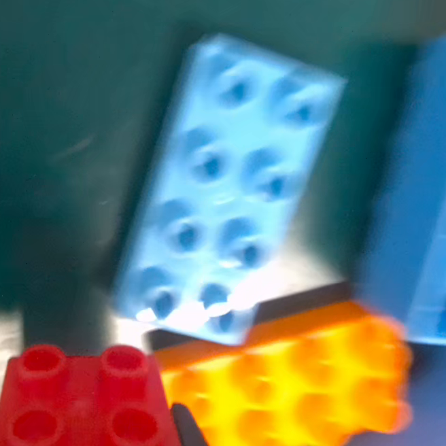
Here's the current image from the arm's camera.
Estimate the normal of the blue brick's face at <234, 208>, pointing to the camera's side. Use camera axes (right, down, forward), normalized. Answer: (0.35, 0.35, -0.87)
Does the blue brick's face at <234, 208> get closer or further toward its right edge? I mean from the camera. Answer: Further.
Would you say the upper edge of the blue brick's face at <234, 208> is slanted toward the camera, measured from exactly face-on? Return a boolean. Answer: True
